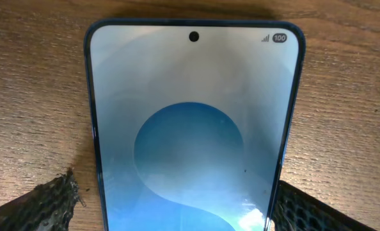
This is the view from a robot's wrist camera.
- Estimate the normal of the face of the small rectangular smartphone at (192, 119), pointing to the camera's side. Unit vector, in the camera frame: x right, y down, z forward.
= (0.06, 0.31, -0.95)
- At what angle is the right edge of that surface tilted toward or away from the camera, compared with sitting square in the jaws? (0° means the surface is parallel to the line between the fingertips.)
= 0 deg
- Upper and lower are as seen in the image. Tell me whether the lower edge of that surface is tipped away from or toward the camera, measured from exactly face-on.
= away
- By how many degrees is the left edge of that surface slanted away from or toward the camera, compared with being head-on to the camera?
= toward by 5 deg
